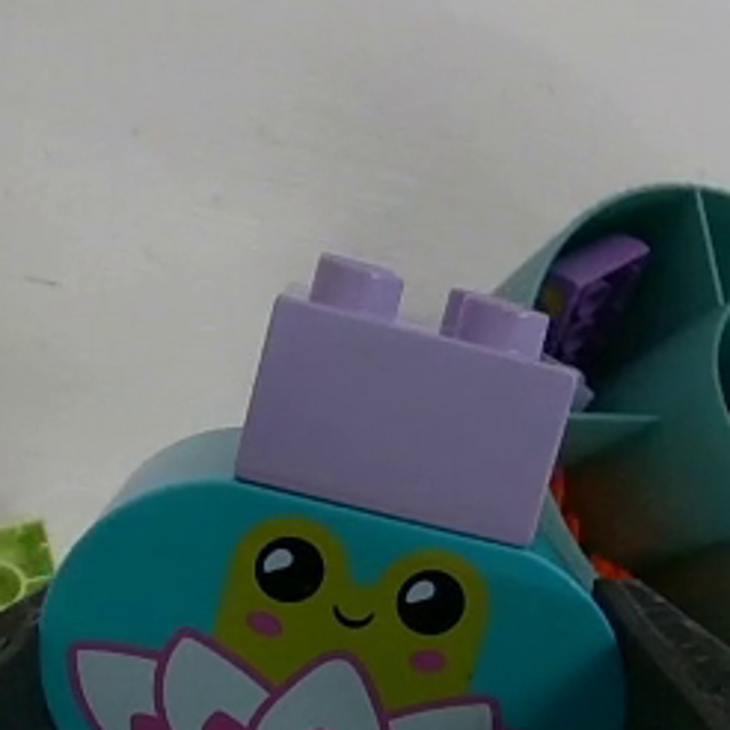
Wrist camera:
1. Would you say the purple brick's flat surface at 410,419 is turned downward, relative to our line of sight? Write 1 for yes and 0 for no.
1
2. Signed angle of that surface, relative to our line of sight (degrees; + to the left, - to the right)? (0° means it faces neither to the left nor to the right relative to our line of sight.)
-4
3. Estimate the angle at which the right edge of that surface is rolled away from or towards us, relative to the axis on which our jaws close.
Away from us by 3 degrees.
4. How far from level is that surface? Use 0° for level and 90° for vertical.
37 degrees.
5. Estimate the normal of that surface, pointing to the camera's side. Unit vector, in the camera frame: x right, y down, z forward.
(0.02, 0.13, -0.99)
